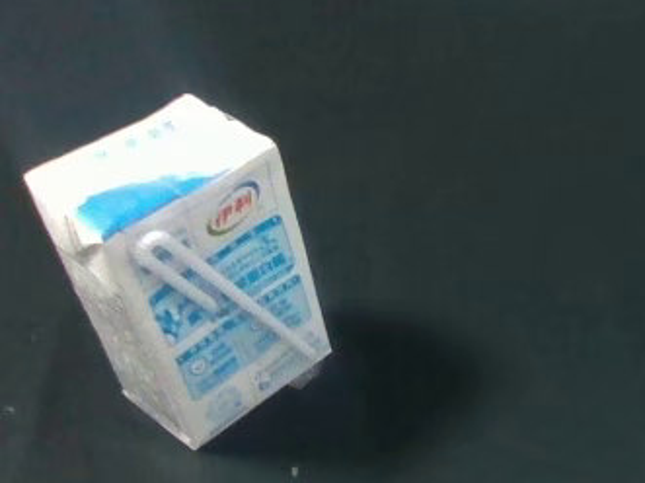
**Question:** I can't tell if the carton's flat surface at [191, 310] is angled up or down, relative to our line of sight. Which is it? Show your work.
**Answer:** Normal (right, down, forward): (0.64, 0.47, -0.61)
Result: down

